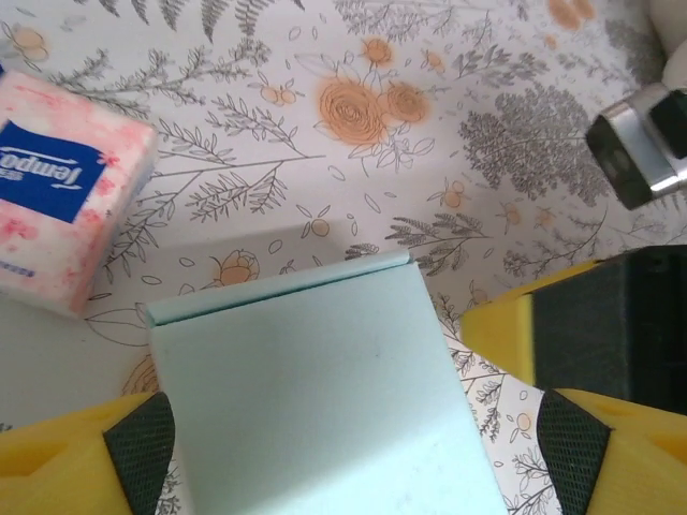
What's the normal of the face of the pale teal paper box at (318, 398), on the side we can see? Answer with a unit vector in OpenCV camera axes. (0.42, -0.30, -0.85)
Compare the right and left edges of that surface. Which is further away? The right edge
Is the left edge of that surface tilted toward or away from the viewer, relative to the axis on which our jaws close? Toward the viewer
